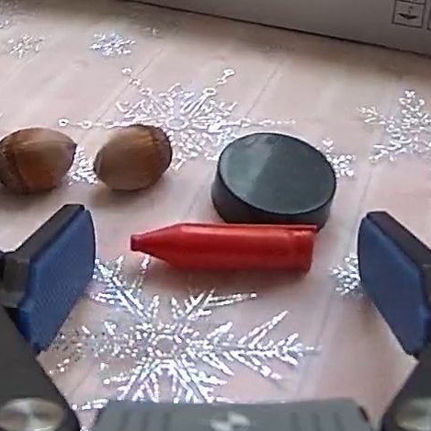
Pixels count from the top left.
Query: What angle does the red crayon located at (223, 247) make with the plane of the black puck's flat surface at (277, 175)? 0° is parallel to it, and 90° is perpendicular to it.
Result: 3 degrees
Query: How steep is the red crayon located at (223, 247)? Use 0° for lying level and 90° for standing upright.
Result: 0 degrees
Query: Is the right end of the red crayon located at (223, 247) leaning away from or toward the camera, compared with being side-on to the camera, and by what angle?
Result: 2 degrees away from the camera
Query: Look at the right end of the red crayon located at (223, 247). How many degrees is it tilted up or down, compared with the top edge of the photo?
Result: 1 degree down
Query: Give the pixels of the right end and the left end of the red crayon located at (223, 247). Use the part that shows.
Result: (316, 248) and (130, 244)
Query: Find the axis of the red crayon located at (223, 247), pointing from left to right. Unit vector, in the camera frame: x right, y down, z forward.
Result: [1.00, 0.02, 0.02]
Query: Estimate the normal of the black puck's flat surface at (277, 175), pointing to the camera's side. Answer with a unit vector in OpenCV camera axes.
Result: [0.08, -0.72, -0.69]
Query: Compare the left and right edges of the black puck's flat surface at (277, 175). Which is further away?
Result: the right edge
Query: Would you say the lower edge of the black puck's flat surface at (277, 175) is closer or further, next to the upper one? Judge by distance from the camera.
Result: closer
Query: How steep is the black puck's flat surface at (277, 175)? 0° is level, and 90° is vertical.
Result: 3 degrees
